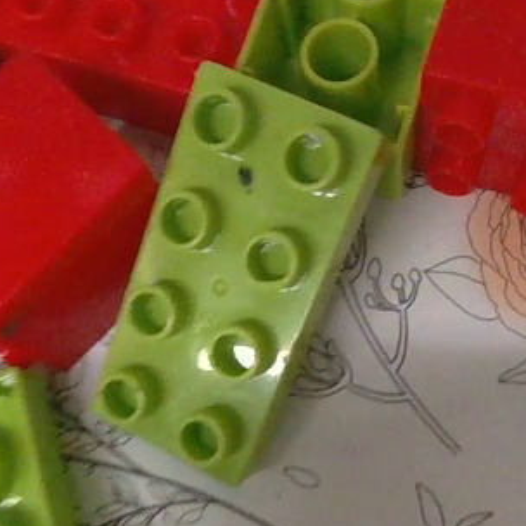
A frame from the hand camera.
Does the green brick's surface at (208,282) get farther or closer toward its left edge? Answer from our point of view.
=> Farther
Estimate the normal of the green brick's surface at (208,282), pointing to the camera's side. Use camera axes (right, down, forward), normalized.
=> [-0.31, -0.02, -0.95]
